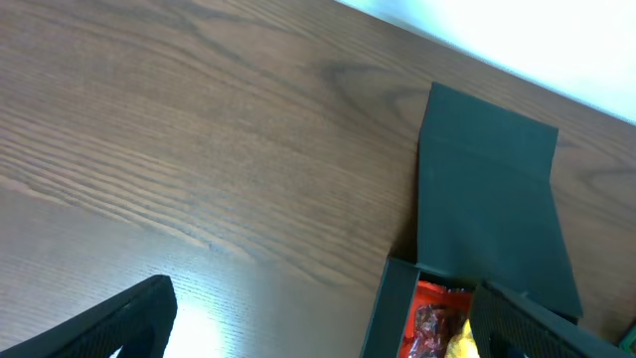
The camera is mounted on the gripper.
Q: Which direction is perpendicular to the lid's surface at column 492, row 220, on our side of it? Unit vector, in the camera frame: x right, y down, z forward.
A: (0.26, -0.51, -0.82)
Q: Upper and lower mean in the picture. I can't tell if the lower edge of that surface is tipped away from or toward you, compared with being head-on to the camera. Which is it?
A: toward
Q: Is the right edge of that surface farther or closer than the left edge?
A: farther
